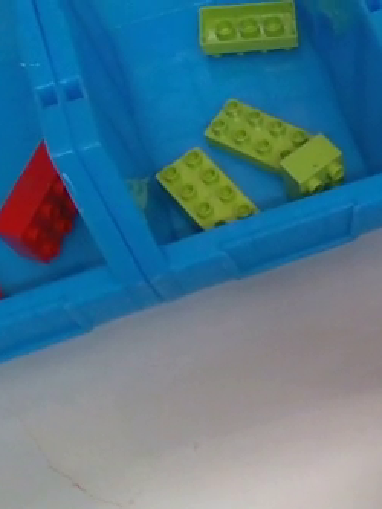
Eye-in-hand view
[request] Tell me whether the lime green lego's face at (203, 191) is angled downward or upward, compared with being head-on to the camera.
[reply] up
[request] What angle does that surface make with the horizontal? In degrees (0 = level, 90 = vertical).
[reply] 0 degrees
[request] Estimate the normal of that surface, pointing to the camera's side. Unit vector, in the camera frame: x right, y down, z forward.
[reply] (-0.26, -0.46, -0.85)
